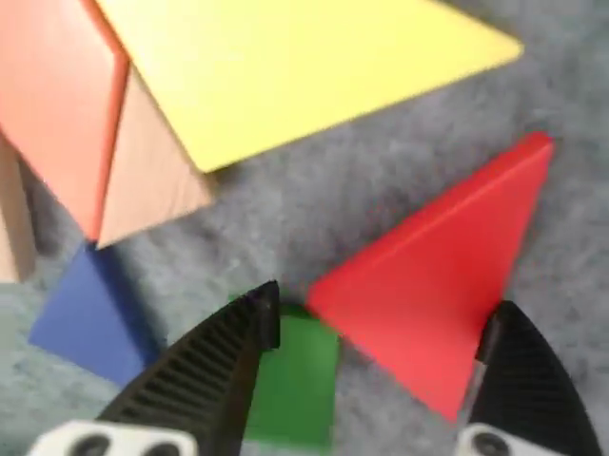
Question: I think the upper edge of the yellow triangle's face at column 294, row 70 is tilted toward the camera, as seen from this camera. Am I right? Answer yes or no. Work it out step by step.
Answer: Normal (right, down, forward): [-0.06, 0.57, -0.82]
Result: Yes

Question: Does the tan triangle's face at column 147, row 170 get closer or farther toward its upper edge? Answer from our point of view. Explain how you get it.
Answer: Normal (right, down, forward): [-0.05, 0.53, -0.84]
Result: Closer

